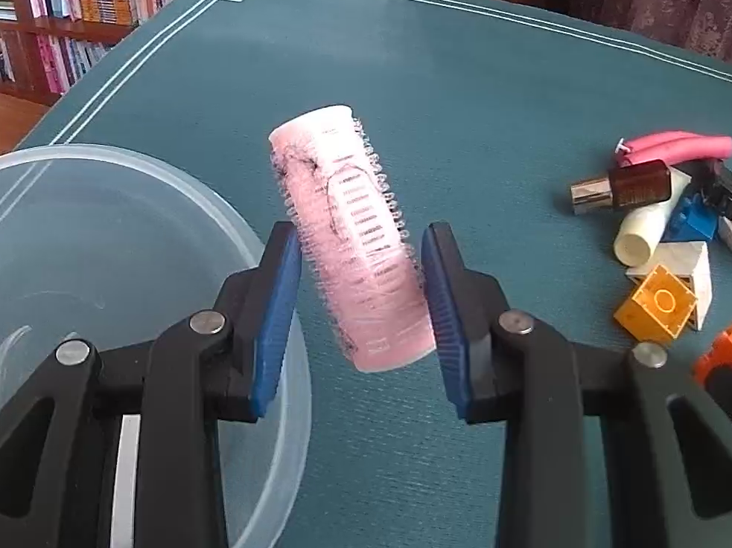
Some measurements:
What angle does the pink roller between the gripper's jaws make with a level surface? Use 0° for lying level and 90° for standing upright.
29 degrees
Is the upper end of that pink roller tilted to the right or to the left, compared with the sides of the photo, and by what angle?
Left by 22 degrees
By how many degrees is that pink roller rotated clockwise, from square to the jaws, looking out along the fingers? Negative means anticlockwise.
-26
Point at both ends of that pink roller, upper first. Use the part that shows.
(x=305, y=113) and (x=407, y=366)
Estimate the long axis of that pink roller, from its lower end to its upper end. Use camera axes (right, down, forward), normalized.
x=-0.37, y=-0.93, z=-0.04
